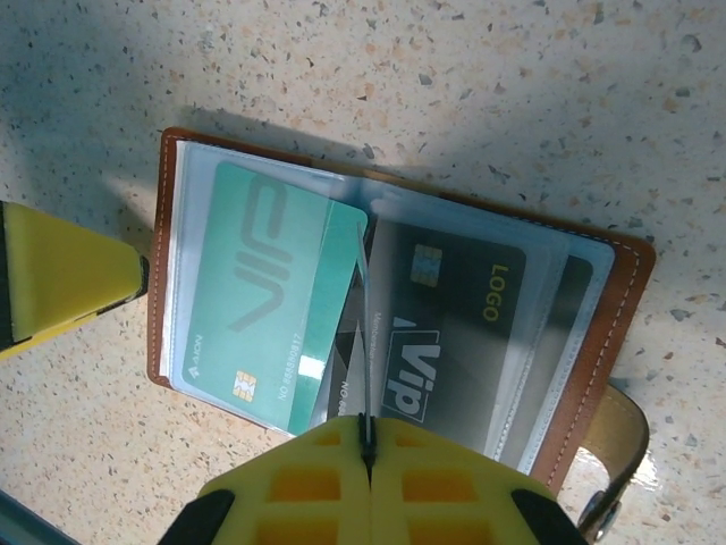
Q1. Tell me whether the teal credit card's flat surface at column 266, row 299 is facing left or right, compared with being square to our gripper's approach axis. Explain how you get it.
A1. Normal (right, down, forward): (-0.34, 0.22, -0.91)
Fingers: (0.01, -0.43, 0.90)
Result: left

